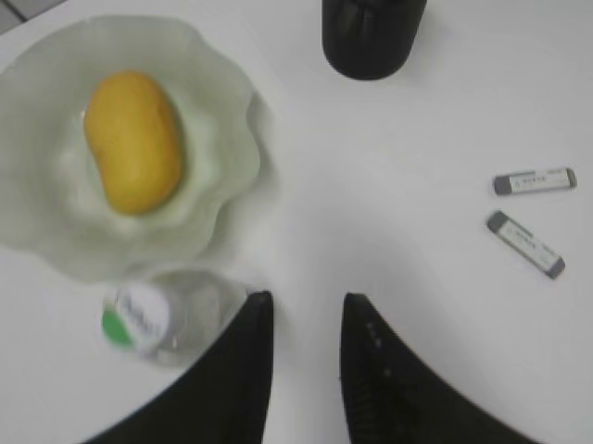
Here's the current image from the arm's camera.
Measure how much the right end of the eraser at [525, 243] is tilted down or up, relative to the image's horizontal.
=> 37 deg down
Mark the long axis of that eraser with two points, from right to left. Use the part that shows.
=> [562, 271] and [490, 217]
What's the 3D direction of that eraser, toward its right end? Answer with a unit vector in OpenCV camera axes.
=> (0.75, 0.63, -0.19)
